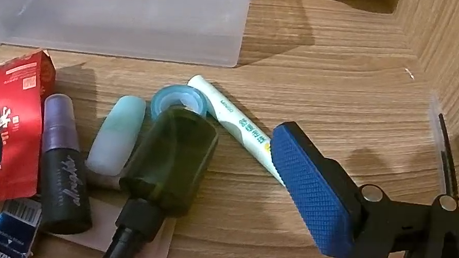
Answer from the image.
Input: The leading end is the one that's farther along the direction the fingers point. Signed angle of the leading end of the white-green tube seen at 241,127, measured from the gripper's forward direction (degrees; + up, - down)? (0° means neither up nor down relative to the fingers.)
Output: 24
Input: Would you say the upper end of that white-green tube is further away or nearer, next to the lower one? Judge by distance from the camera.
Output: further away
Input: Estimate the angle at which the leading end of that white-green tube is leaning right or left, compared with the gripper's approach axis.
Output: 28 degrees left
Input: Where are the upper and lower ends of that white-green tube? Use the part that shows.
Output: 195,74 and 285,180
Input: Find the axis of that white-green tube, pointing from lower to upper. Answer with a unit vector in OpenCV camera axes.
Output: (-0.60, -0.72, 0.36)
